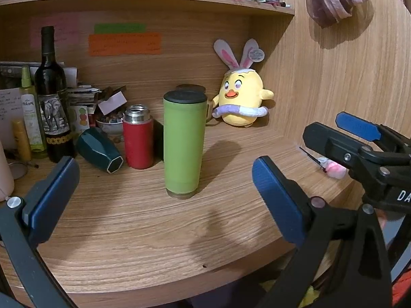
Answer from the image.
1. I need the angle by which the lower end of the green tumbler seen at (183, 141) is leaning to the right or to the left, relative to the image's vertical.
To the left by 2°
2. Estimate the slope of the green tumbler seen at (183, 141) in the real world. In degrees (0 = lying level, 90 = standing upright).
88°
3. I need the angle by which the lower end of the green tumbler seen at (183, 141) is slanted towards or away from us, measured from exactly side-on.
Away from us by 31°
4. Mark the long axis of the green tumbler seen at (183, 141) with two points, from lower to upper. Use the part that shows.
(181, 196) and (184, 87)
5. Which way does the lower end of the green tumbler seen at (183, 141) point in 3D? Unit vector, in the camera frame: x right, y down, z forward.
(-0.07, 0.85, 0.53)
